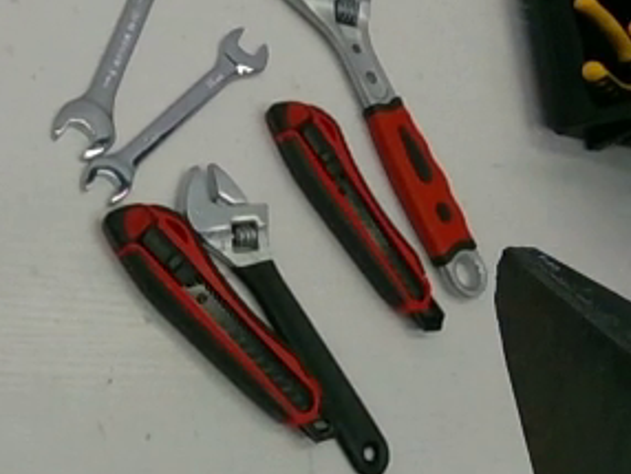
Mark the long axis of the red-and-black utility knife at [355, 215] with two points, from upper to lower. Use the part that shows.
[280, 101] and [432, 333]
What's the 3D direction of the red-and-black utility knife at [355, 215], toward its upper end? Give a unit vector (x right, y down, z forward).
[-0.55, -0.83, -0.09]
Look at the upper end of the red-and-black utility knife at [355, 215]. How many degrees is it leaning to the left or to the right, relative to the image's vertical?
33° to the left
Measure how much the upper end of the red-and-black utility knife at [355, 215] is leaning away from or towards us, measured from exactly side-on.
6° towards us
